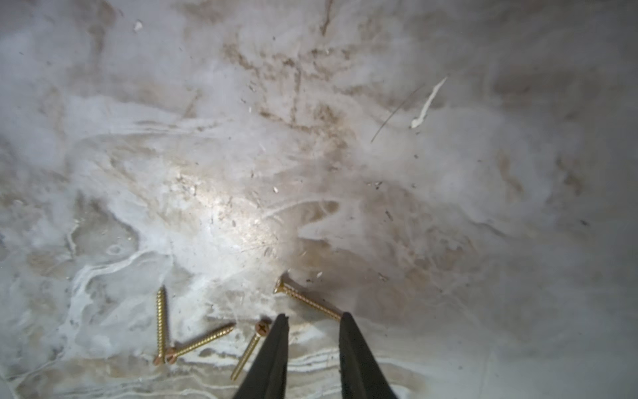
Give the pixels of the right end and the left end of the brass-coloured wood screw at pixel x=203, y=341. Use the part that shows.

x=234, y=326 and x=167, y=359

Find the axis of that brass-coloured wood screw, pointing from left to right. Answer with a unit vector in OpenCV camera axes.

[0.88, -0.46, -0.13]

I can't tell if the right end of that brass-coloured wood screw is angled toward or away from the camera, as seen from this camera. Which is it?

toward the camera

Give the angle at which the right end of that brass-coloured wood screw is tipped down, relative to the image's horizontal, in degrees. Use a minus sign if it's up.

-26

